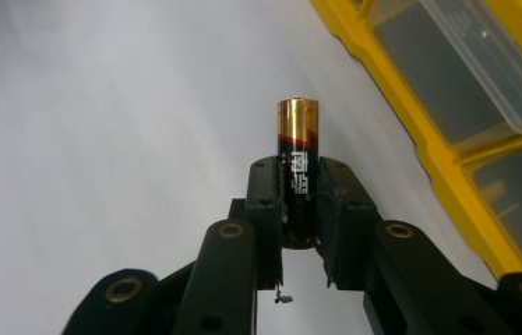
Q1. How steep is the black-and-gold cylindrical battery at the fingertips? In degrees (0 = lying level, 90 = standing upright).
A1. 23 degrees

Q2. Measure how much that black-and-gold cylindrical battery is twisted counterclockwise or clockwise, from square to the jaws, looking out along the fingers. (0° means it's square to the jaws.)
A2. 3 degrees counterclockwise

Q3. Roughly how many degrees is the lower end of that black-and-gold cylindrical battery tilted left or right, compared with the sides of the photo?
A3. 1 degree right

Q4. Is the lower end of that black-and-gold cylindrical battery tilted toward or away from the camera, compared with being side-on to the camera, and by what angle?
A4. 14 degrees away

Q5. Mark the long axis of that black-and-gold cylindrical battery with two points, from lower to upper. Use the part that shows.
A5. (299, 248) and (297, 98)

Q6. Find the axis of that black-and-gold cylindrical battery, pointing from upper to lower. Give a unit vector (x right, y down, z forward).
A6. [0.04, 0.98, 0.21]

